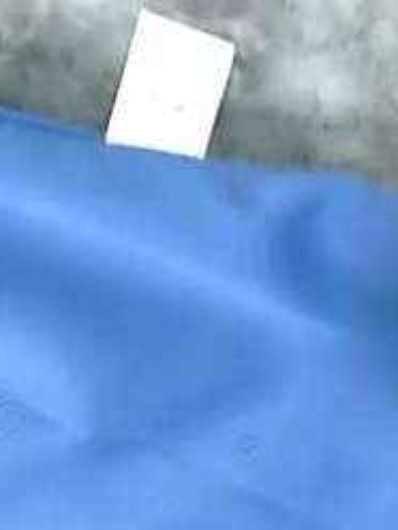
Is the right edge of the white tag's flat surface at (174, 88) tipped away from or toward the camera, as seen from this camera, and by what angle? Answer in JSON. {"direction": "toward", "degrees": 6}
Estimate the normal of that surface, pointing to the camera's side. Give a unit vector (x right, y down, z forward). [-0.08, 0.26, -0.96]
